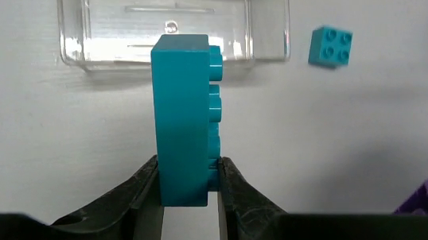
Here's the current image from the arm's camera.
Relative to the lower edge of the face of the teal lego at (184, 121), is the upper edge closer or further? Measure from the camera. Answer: Closer.
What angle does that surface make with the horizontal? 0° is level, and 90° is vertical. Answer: 24 degrees.
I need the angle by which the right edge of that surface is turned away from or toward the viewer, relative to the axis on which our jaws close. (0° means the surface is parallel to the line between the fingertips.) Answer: Away by 1 degree.
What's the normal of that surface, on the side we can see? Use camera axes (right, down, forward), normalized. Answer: [0.05, 0.40, -0.92]
